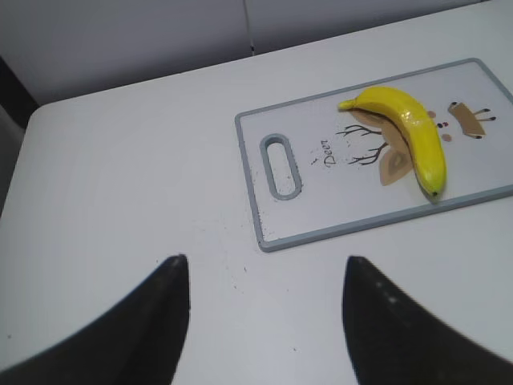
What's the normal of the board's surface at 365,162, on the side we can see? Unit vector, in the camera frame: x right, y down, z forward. (-0.19, -0.56, -0.81)
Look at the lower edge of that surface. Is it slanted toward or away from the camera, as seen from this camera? Toward the camera.
